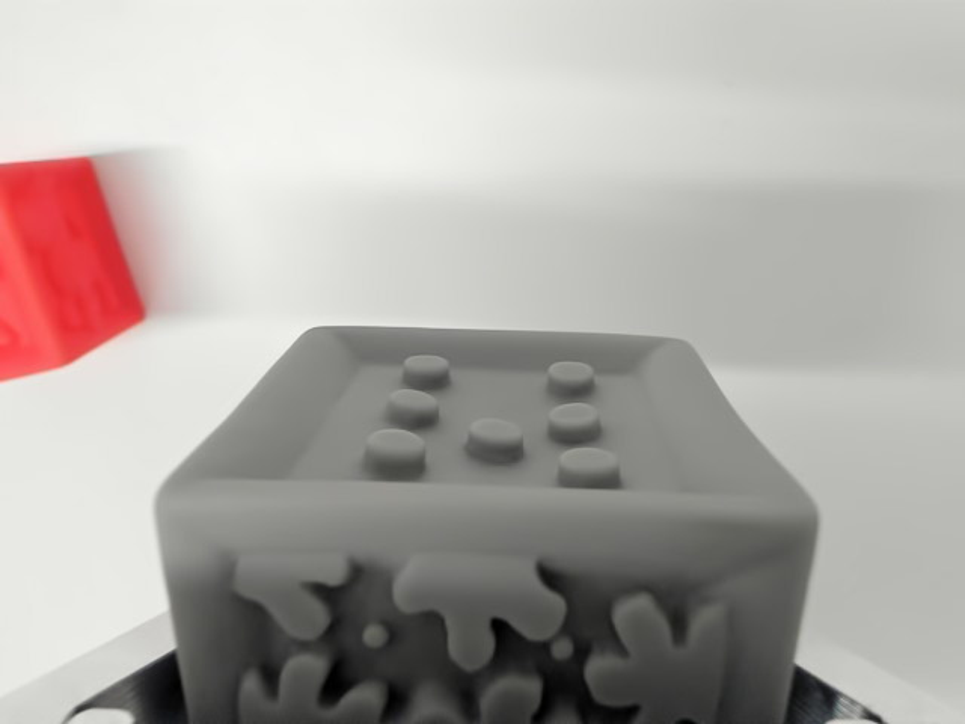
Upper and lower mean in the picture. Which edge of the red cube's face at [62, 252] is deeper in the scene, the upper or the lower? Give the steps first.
Normal (right, down, forward): x=0.98, y=-0.20, z=-0.08
Result: Upper.

